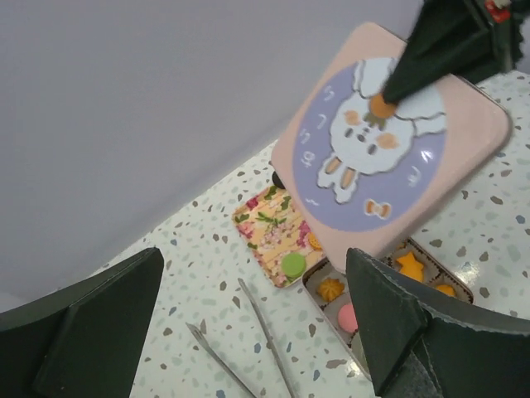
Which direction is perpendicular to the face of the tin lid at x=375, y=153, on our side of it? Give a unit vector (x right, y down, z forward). (-0.75, -0.11, -0.65)
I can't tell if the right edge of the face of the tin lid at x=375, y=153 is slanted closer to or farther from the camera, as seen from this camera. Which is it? Closer
